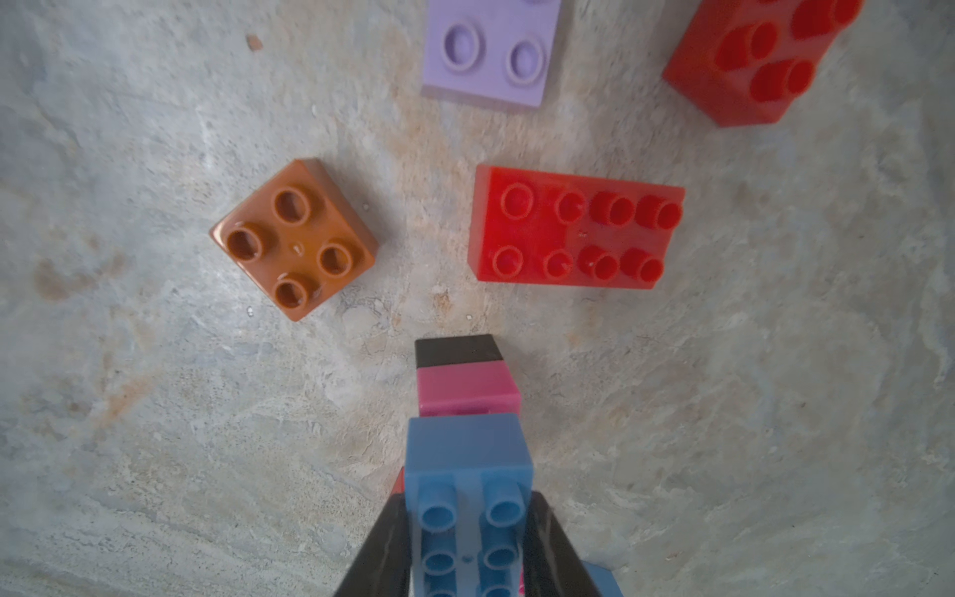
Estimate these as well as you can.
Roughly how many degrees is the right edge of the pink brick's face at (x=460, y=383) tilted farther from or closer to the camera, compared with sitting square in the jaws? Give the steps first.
Normal (right, down, forward): (-0.01, -0.91, -0.41)
Line between the fingertips: (1.00, 0.01, 0.04)
Result: 2° closer

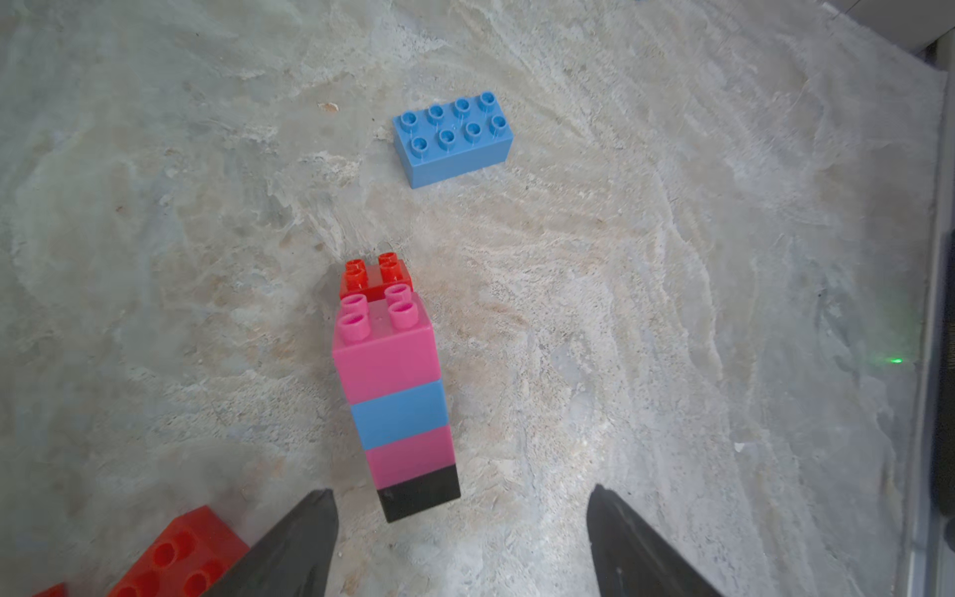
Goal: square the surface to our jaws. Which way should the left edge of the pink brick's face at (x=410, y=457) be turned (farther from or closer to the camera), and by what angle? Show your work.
Normal (right, down, forward): (0.33, 0.34, -0.88)
Line between the fingertips: (1.00, 0.00, 0.04)
Result: Turn it 17° farther from the camera

